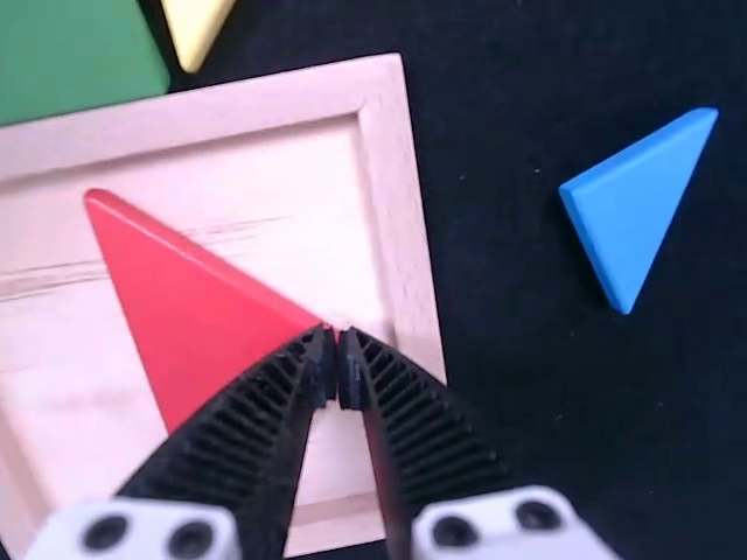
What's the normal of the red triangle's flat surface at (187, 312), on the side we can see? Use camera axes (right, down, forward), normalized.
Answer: [0.08, 0.40, -0.91]
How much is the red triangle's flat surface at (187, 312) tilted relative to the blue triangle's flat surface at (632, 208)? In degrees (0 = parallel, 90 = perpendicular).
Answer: 4°
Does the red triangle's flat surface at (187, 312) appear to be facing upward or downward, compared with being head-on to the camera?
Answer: down
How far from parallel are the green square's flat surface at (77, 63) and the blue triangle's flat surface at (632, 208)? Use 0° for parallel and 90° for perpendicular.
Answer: 4°
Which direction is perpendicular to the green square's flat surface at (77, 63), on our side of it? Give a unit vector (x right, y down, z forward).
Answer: [0.12, 0.42, -0.90]
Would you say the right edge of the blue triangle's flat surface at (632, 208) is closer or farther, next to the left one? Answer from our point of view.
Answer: farther
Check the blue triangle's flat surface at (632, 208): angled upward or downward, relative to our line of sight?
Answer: down
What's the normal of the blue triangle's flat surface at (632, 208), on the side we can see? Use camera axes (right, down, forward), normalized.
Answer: [0.13, 0.35, -0.93]
